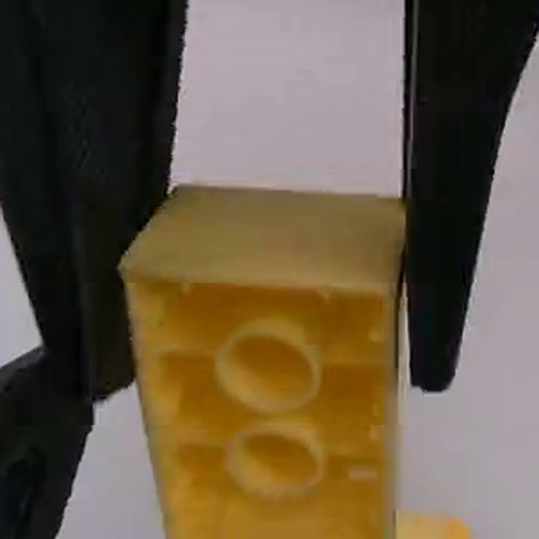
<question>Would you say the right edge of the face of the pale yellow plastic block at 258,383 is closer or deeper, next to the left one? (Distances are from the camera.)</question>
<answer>closer</answer>
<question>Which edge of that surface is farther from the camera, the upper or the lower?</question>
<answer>lower</answer>
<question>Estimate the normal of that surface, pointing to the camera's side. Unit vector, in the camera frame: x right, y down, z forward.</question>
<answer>x=-0.19, y=0.55, z=-0.81</answer>
